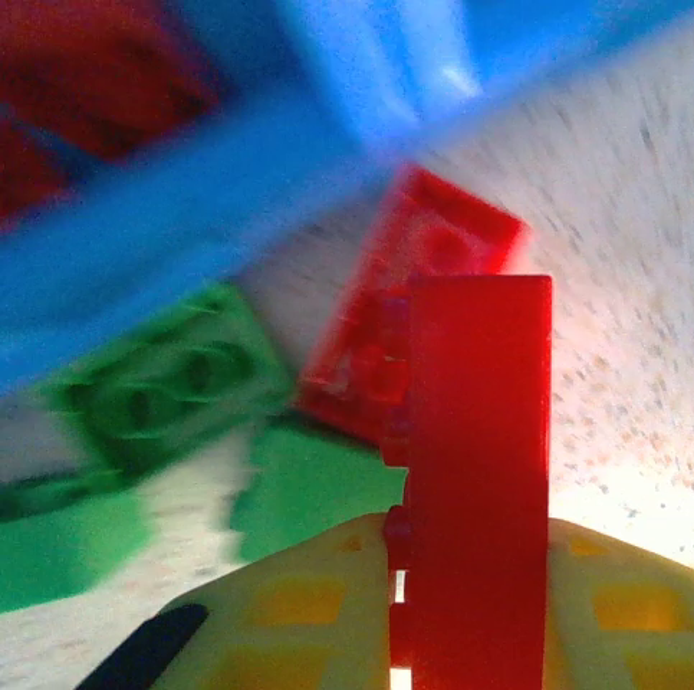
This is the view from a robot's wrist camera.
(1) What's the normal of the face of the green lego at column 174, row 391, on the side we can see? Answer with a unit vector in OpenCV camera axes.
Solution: x=-0.10, y=0.02, z=-1.00
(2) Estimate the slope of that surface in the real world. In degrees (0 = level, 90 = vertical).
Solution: 1°
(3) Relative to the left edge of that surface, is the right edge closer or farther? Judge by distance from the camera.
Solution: Closer
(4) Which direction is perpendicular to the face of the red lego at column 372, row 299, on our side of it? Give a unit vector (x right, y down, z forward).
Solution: x=-0.10, y=0.03, z=-0.99
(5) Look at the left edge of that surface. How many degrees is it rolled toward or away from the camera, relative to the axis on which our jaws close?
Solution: Toward by 7°
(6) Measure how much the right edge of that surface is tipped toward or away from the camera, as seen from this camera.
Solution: Toward by 3°
